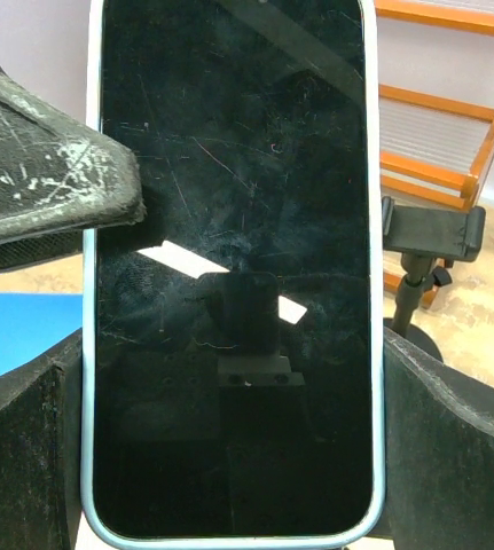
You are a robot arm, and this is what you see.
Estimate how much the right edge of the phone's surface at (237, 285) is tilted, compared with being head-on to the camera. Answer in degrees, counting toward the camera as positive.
-1

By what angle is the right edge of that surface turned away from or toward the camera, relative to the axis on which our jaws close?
2° away from the camera.

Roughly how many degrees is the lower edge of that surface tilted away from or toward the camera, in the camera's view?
4° toward the camera.

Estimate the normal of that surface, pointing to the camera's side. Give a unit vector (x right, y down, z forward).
[0.04, -0.09, -1.00]

